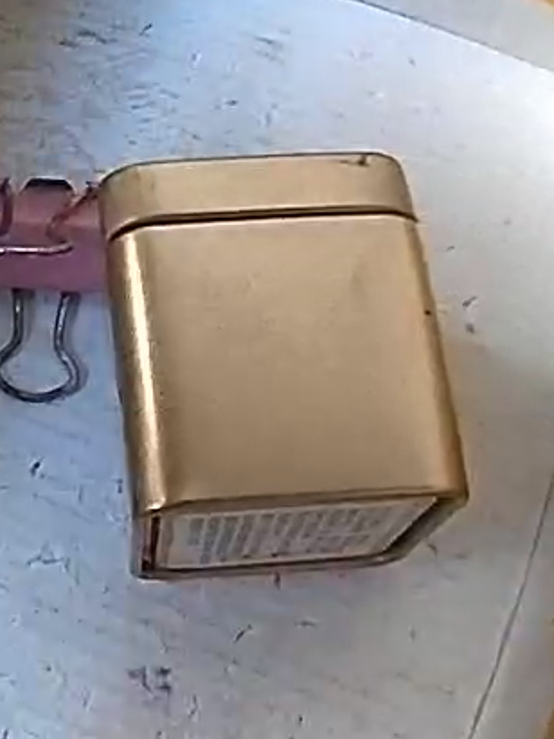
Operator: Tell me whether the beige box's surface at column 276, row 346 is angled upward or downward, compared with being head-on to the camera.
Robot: upward
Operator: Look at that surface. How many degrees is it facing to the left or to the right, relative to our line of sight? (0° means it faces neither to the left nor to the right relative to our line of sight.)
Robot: 9° to the right
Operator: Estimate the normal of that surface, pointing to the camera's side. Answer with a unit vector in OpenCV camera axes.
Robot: x=0.15, y=-0.32, z=-0.94
